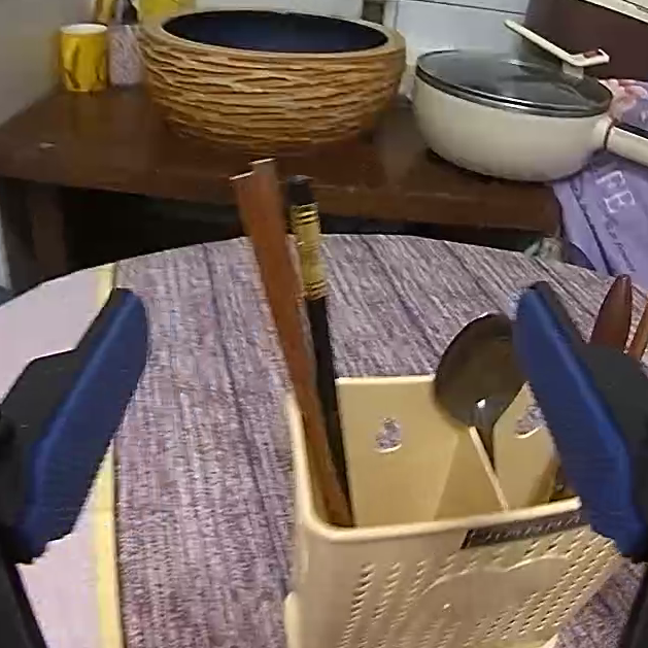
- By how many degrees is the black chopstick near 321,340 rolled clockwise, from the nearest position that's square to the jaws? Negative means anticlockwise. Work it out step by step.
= Ends: upper 299,175; lower 344,502
Axis, lower to upper (right, down, forward): (-0.12, -0.93, -0.35)
Fingers: (0.00, -0.55, 0.84)
Result: -7
